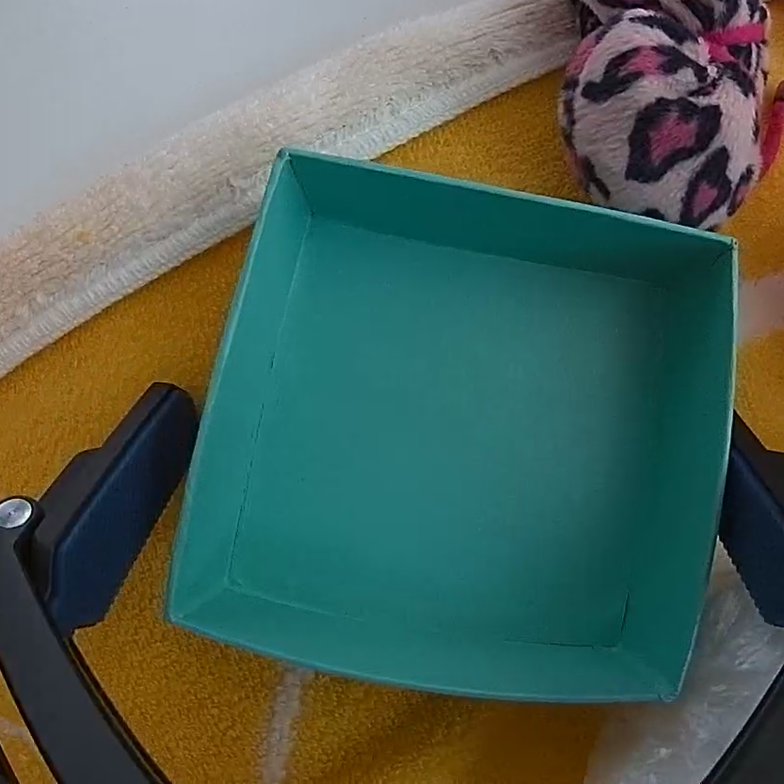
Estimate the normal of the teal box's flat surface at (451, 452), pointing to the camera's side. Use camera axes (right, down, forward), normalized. (-0.02, -0.06, -1.00)
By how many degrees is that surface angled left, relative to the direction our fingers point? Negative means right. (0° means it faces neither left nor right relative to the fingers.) -3
